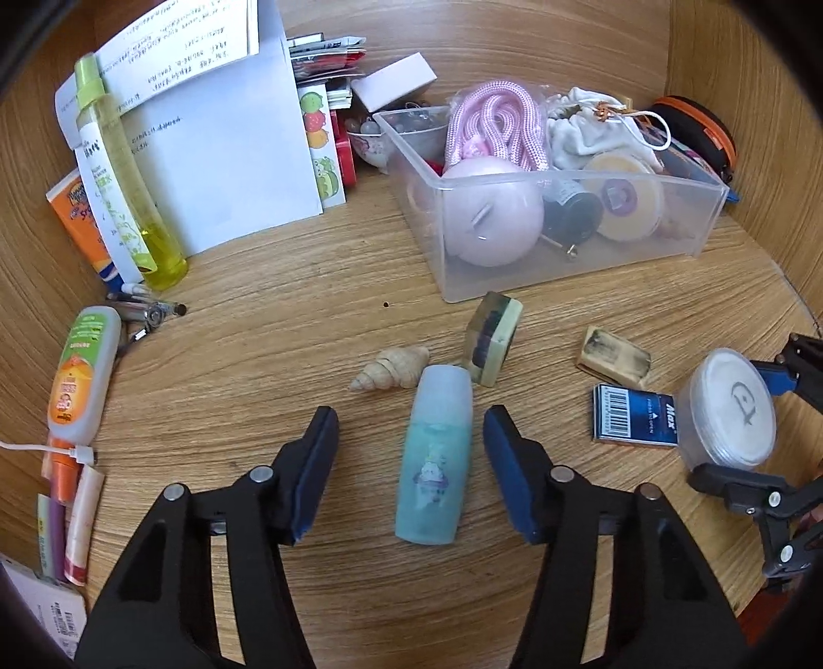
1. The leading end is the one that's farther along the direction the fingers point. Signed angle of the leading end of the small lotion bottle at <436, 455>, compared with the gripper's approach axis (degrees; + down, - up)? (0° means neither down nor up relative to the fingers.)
-39
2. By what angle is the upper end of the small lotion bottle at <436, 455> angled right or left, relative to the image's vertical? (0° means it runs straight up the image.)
Right by 7 degrees.
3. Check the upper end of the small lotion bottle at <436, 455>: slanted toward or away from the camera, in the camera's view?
Away from the camera.
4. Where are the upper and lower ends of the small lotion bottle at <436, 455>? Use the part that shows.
<446, 365> and <423, 544>
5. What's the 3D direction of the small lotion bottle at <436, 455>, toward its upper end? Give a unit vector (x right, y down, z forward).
[0.15, -0.80, 0.58]
